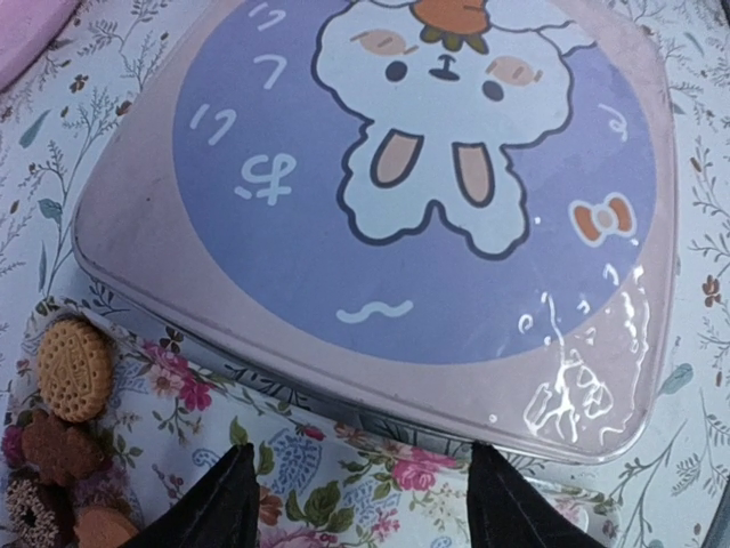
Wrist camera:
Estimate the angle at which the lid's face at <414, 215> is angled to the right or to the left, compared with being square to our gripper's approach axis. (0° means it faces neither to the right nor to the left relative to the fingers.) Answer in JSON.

{"direction": "right", "degrees": 2}

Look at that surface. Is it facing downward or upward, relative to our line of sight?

Up.

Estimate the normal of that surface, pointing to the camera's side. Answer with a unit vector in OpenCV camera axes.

[0.03, -0.22, -0.98]

